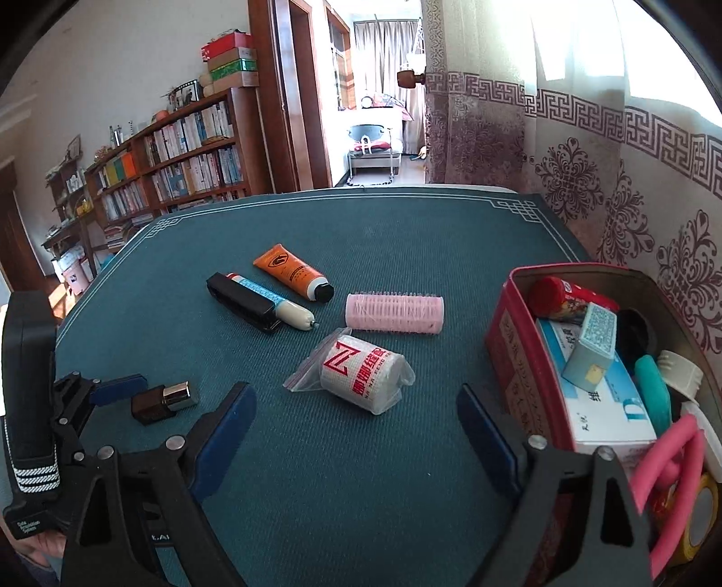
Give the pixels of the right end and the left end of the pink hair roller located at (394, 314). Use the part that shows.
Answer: (443, 317) and (345, 311)
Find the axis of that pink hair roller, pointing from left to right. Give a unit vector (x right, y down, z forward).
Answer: x=0.99, y=0.05, z=-0.14
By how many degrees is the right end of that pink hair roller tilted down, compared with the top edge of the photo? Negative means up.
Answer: 4
